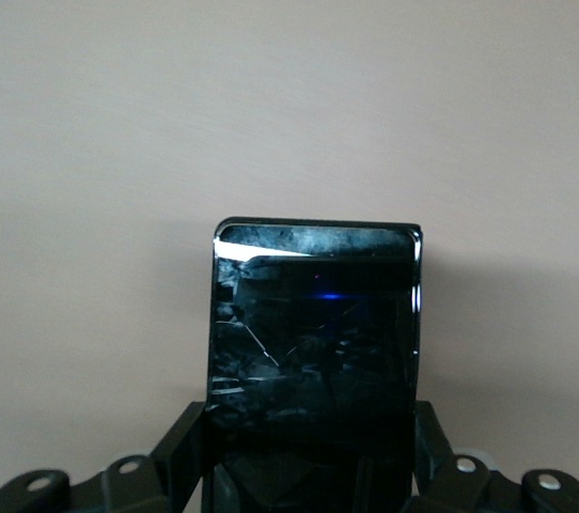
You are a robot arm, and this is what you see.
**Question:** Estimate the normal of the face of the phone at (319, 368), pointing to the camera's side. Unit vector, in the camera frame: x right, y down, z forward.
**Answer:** (-0.10, -0.04, -0.99)

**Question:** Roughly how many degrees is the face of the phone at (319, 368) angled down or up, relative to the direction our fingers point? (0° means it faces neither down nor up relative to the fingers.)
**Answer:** 7 degrees up

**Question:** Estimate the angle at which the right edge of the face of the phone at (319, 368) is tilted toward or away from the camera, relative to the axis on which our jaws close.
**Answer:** 1 degree away from the camera

